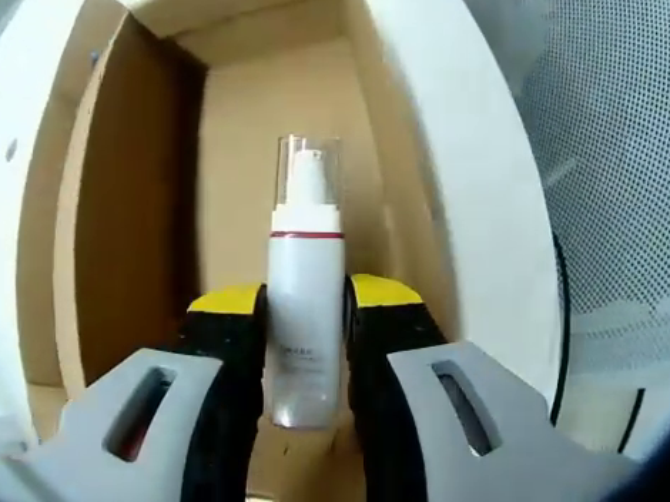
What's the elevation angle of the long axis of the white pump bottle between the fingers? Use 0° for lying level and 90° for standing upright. 3°
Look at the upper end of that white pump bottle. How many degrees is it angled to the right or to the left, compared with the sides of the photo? To the right by 1°
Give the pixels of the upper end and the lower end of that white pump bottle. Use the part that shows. (306, 134) and (302, 429)
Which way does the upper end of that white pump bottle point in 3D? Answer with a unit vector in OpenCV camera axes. [-0.02, -0.99, 0.13]
